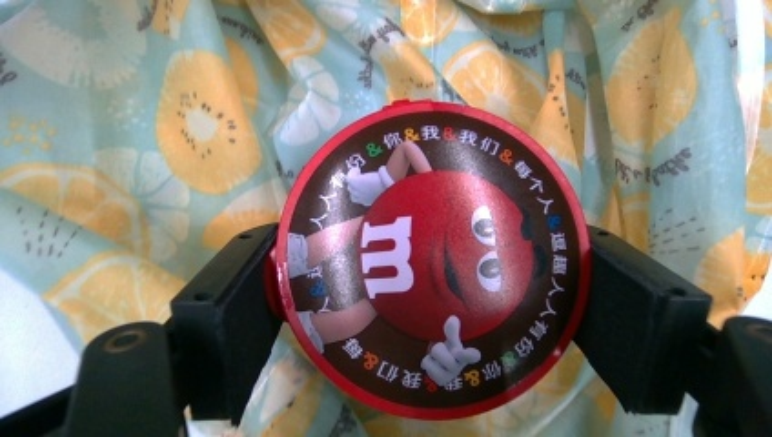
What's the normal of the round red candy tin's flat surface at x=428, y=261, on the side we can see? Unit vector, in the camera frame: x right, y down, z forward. x=0.01, y=-0.02, z=-1.00
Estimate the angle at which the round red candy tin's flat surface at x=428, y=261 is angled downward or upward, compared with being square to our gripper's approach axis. 19 degrees up
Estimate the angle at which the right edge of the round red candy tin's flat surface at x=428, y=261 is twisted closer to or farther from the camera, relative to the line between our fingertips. 0 degrees
